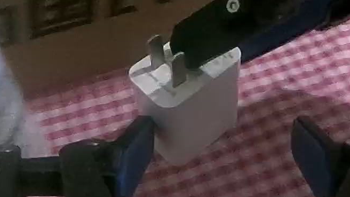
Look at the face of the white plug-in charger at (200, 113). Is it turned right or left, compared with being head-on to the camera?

right

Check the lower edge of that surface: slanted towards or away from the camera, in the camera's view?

away from the camera

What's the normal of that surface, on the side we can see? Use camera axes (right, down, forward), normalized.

[0.64, 0.61, -0.46]

